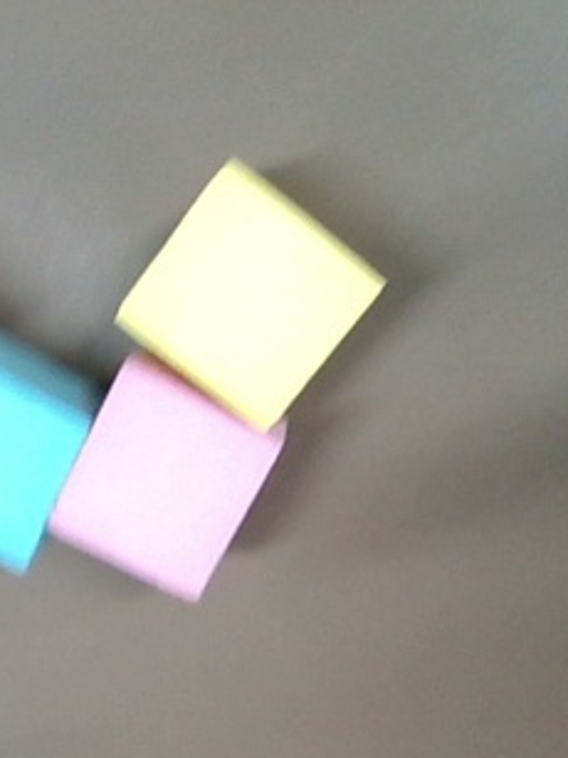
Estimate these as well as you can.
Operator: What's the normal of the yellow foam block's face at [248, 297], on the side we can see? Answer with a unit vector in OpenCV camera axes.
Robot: x=0.00, y=0.10, z=-1.00
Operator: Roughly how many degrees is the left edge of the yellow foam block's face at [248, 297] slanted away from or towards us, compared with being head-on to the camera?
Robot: away from us by 2°
